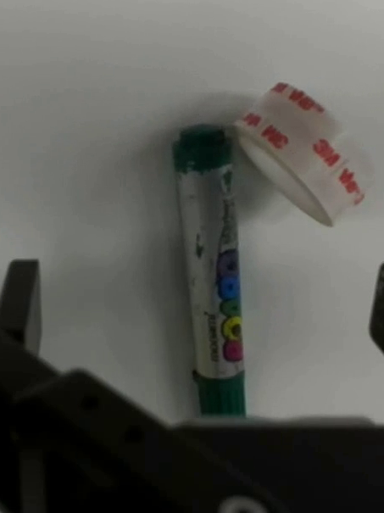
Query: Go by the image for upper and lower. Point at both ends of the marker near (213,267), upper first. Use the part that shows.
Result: (201,125) and (224,416)
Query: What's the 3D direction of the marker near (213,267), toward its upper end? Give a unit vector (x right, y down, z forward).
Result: x=-0.08, y=-0.92, z=-0.39
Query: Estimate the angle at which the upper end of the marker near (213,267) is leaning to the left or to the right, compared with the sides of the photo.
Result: to the left by 5°
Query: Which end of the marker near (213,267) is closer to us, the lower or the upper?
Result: the upper end
